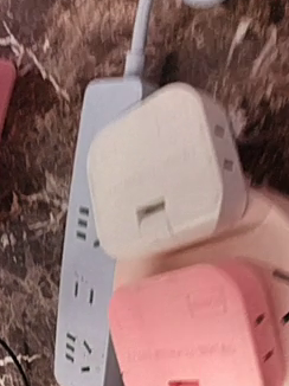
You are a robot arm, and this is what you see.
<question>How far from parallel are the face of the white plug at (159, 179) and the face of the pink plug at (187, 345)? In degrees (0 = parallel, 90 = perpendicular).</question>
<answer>3 deg</answer>
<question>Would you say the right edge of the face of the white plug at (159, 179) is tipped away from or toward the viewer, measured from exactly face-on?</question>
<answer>toward the viewer</answer>
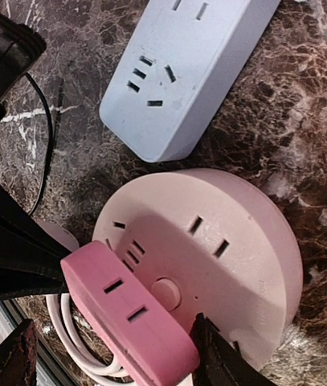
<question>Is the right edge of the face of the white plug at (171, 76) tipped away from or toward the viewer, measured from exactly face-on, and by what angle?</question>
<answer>34 deg toward the viewer</answer>
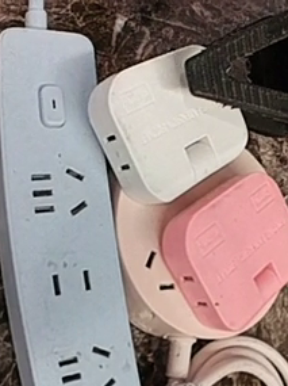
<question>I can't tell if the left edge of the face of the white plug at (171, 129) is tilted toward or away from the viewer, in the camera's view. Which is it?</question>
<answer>toward the viewer</answer>
